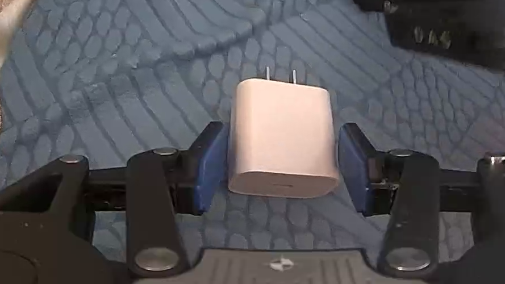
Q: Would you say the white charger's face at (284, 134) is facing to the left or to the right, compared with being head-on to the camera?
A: To the right.
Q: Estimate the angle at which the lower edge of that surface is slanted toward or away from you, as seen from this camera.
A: Toward me by 26 degrees.
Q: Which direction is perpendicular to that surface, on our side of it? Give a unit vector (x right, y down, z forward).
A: [0.24, -0.41, -0.88]
